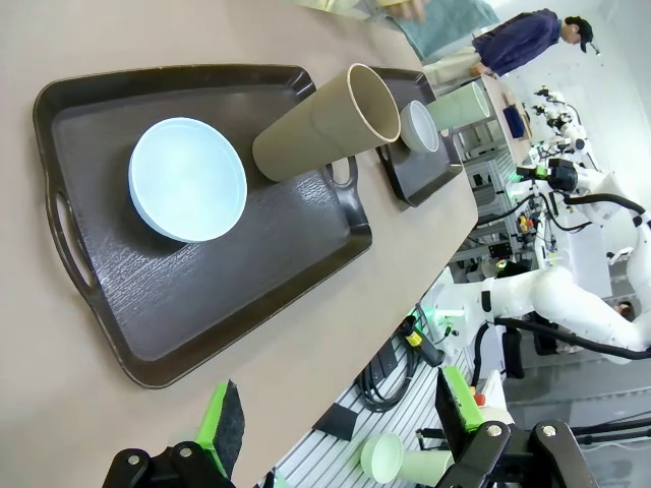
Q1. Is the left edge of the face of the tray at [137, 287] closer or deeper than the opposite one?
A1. Closer

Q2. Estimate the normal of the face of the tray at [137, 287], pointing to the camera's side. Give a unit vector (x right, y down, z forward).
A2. (0.73, -0.19, -0.66)

